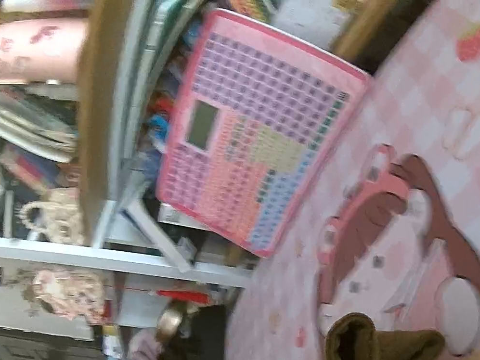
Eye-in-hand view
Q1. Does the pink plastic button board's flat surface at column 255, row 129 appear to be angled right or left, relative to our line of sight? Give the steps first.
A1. Normal (right, down, forward): [-0.46, 0.43, -0.78]
Result: left

